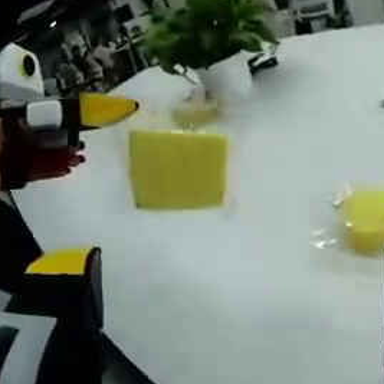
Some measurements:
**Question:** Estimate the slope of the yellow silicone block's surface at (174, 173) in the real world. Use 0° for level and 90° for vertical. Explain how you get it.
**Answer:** Normal (right, down, forward): [-0.15, 0.17, -0.97]
Up: [-0.44, -0.72, -0.54]
Result: 62 degrees.

